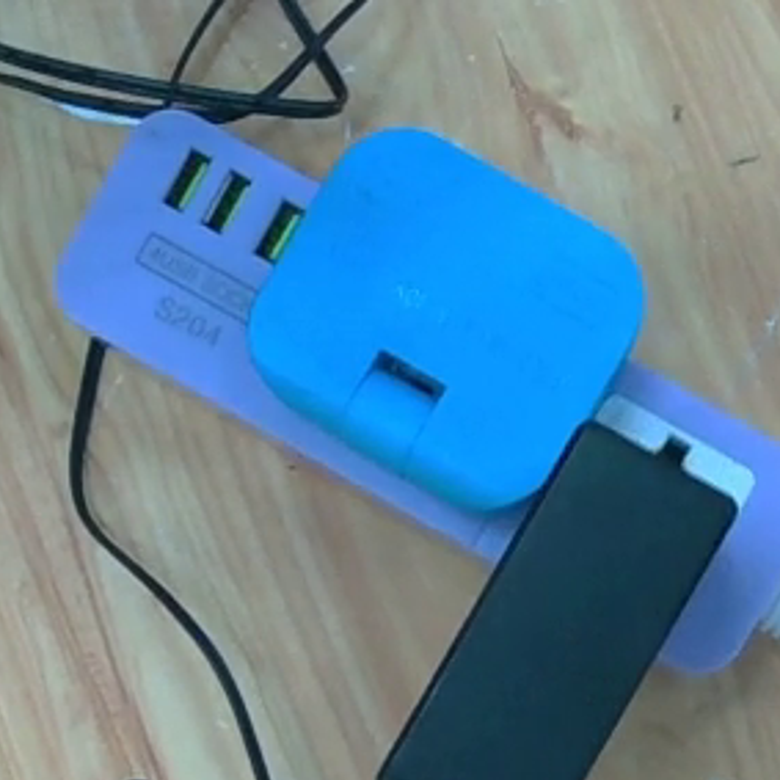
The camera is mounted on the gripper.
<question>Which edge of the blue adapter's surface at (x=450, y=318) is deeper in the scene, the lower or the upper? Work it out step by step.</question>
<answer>Normal (right, down, forward): [-0.12, -0.20, -0.97]
Result: Upper</answer>
